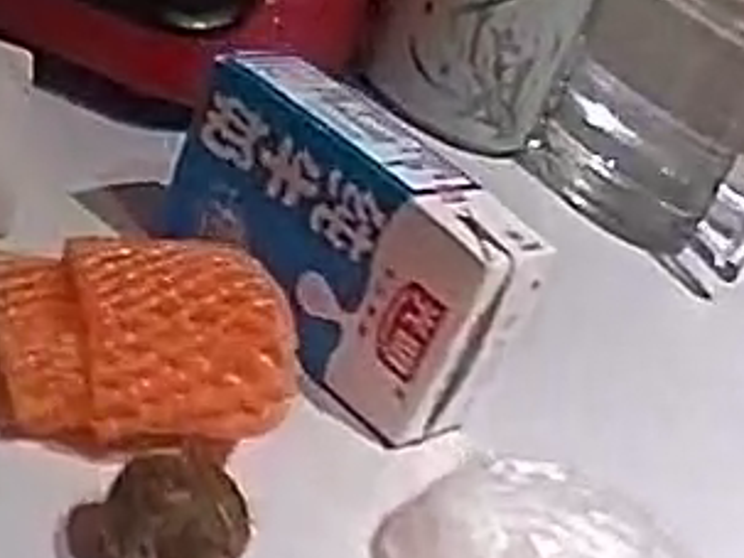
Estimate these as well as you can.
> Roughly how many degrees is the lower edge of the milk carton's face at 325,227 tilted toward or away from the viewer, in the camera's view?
5 degrees away from the viewer
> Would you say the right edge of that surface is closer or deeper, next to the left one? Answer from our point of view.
Closer
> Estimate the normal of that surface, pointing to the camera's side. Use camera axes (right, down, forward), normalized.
(-0.54, 0.10, -0.84)
